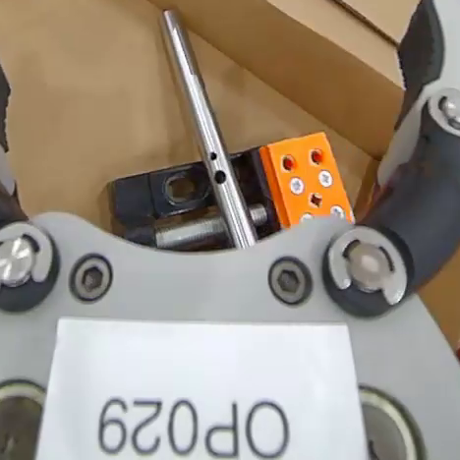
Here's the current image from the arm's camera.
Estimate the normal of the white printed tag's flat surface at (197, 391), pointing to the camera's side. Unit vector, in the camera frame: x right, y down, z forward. (0.06, -0.36, -0.93)
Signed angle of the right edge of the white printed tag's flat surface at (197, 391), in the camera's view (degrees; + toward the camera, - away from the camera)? 0
